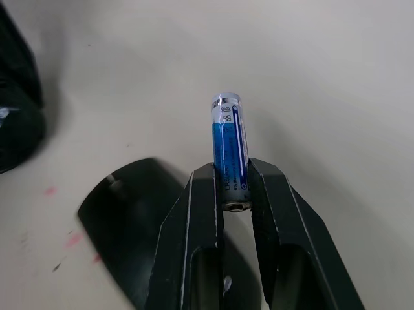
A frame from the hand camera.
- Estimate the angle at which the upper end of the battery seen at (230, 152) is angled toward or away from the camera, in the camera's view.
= 34 degrees away from the camera
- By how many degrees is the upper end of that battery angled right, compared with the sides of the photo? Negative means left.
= -5
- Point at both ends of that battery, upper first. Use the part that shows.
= (225, 92) and (235, 211)
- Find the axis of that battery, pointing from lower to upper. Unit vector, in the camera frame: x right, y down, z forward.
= (-0.02, -0.85, 0.53)
